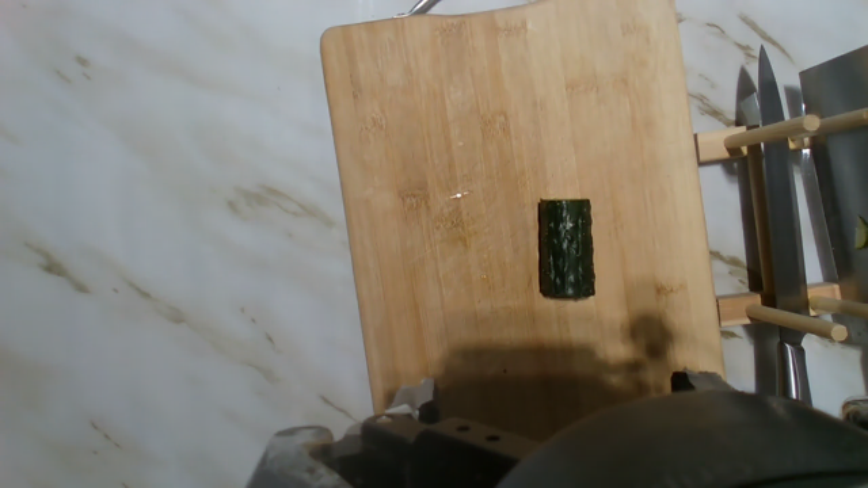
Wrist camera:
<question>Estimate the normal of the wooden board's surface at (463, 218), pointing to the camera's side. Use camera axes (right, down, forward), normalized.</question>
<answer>x=-0.03, y=0.02, z=-1.00</answer>
